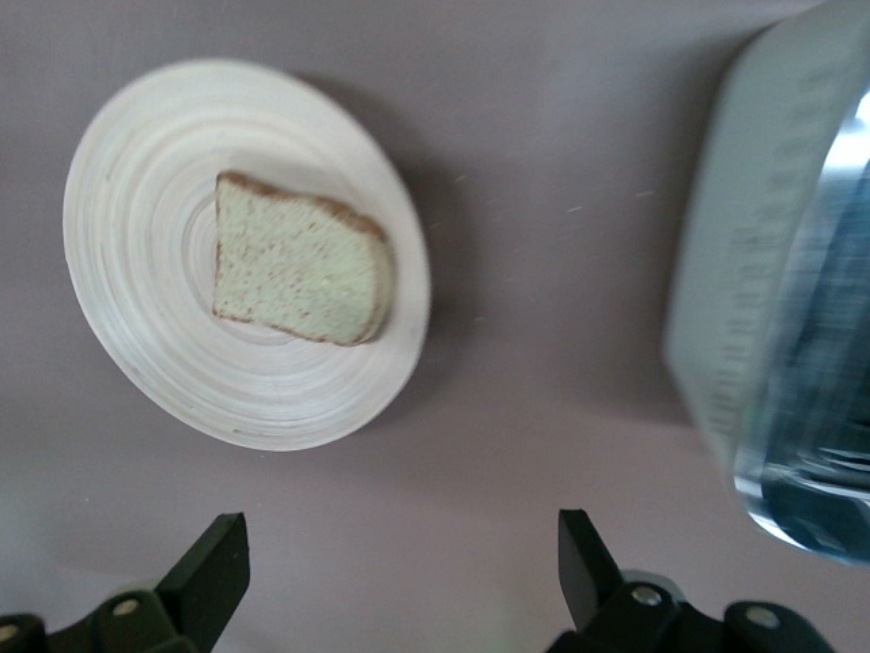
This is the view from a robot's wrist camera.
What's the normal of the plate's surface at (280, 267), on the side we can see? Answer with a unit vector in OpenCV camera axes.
[-0.26, 0.33, -0.91]
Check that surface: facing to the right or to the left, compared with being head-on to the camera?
left
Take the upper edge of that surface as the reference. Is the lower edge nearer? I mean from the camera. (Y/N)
N
